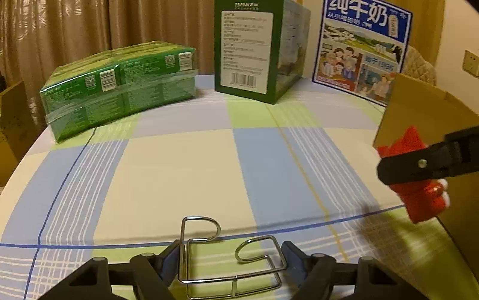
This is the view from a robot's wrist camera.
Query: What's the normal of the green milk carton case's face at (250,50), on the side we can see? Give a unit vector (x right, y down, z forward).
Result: [-0.43, 0.49, -0.76]
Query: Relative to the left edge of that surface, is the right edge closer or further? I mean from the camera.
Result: closer
